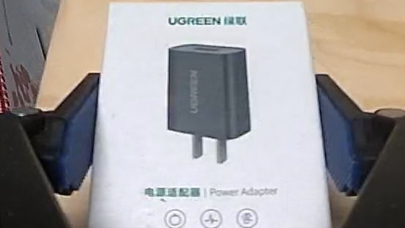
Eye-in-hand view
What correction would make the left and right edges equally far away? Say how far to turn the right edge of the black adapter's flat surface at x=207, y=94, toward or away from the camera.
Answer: Turn it 1 degree away from the camera.
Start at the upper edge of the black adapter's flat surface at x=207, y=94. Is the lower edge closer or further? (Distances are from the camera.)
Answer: Closer.
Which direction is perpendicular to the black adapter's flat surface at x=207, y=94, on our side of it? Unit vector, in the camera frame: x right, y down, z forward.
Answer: (-0.03, -0.43, -0.90)
